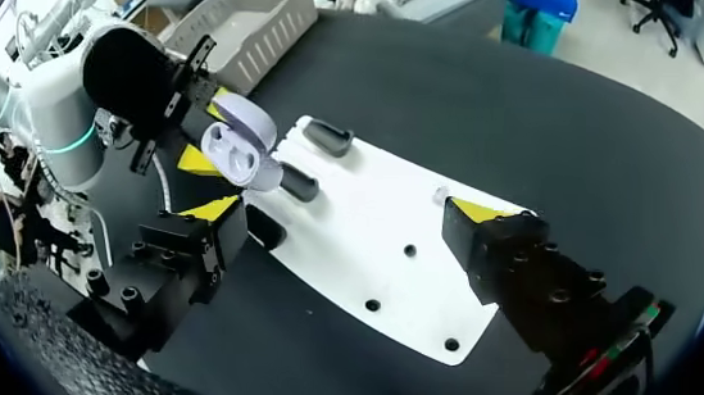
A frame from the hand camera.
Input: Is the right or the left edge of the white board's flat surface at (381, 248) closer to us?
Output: right
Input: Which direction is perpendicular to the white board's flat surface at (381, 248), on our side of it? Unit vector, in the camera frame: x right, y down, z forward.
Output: (-0.27, -0.32, -0.91)
